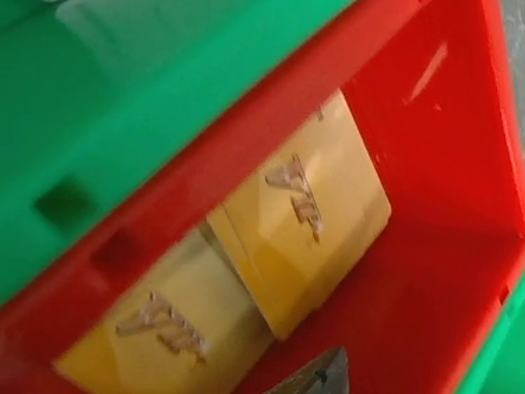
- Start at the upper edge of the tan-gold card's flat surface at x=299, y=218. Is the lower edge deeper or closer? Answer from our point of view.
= Deeper.
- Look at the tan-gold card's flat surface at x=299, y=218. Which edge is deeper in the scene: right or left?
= Right.
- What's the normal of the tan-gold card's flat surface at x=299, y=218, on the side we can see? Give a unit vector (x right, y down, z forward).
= x=0.64, y=0.19, z=-0.74
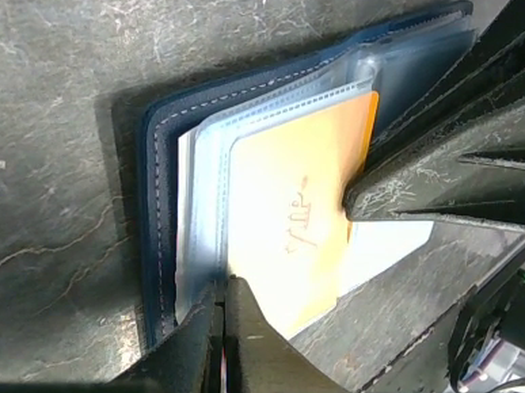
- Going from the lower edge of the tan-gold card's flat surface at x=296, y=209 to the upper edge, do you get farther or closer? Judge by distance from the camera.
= Closer.
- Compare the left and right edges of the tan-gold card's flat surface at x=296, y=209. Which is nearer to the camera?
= Left.
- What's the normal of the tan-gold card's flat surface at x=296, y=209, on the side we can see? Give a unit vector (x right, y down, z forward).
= x=0.68, y=0.39, z=-0.62
